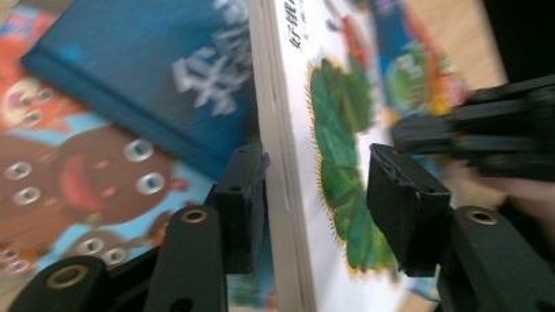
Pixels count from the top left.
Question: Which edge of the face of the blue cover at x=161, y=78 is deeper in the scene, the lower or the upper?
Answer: upper

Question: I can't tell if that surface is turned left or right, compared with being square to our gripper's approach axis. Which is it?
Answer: right

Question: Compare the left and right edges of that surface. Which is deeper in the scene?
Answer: right

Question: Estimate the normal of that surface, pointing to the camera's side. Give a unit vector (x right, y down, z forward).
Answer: x=0.52, y=-0.13, z=-0.85

